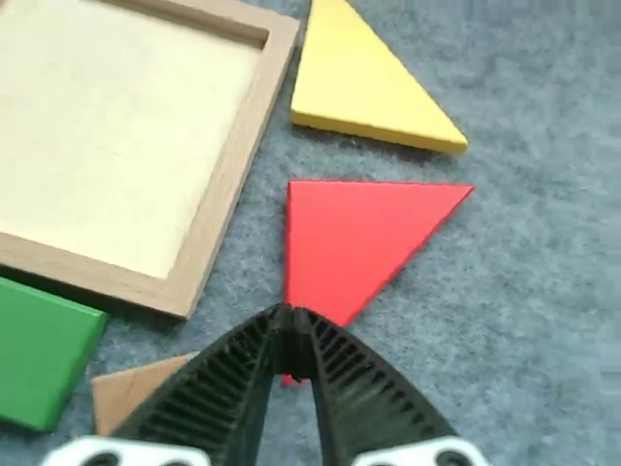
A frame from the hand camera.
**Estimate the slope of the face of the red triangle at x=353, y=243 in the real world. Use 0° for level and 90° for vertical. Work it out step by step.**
Normal (right, down, forward): [0.09, -0.30, -0.95]
Up: [0.12, -0.29, -0.95]
Result: 2 degrees

